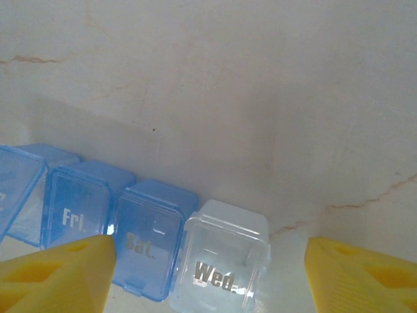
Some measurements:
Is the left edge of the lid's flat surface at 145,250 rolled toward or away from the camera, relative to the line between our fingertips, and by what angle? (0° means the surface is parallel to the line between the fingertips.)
10° away
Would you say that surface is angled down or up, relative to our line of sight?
down
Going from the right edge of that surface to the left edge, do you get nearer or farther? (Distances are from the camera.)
farther
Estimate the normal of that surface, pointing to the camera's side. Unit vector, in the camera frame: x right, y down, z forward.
(-0.18, 0.18, -0.97)
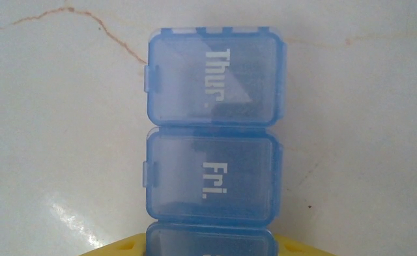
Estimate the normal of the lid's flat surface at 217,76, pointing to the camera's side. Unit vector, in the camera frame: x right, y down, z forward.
(-0.10, 0.00, -1.00)
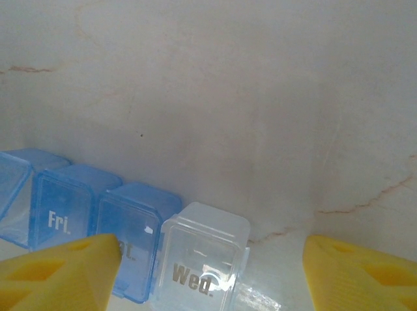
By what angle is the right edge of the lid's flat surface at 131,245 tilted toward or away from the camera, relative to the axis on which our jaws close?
15° toward
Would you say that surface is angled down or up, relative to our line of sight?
down
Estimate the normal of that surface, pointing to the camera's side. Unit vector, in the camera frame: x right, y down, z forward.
(-0.26, 0.10, -0.96)
